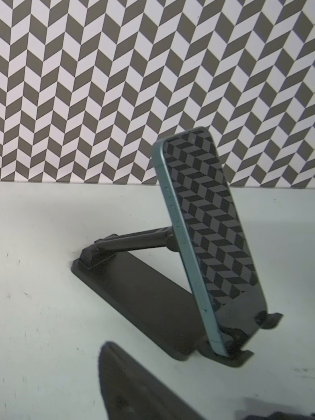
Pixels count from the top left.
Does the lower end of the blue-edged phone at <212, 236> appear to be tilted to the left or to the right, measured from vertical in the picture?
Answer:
To the right.
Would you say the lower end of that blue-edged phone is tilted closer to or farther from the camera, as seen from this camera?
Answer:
Farther from the camera.
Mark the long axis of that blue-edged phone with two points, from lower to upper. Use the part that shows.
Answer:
<246, 358> and <181, 132>
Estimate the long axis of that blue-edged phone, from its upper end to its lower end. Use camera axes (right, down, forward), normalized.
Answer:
[0.24, 0.96, 0.16]
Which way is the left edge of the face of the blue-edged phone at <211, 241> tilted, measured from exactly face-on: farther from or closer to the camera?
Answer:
Closer to the camera.
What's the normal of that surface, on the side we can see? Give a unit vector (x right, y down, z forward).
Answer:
[0.85, -0.13, -0.52]
